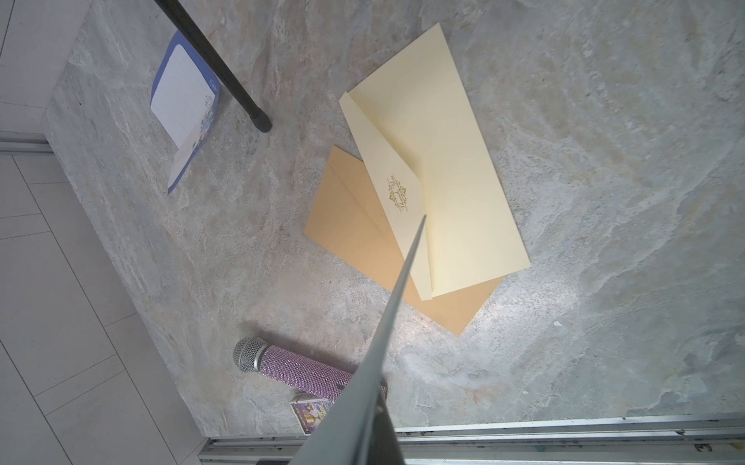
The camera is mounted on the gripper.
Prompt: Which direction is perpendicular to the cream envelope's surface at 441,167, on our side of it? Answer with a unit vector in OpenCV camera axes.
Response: (-0.34, 0.23, -0.91)

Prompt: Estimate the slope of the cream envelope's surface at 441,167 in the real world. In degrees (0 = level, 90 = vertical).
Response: 1 degree.

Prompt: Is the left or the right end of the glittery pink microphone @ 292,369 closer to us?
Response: Right.

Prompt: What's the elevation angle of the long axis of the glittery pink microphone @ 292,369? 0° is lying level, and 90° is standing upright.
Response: 2 degrees.

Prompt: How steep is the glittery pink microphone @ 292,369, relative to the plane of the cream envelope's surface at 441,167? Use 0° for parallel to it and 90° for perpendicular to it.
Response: 2 degrees.

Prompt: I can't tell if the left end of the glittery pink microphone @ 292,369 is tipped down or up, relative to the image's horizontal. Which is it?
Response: Up.

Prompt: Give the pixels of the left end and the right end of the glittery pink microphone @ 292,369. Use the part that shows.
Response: 234,348 and 347,390

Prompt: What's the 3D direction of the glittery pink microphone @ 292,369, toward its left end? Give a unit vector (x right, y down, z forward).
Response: (-0.95, -0.14, 0.28)

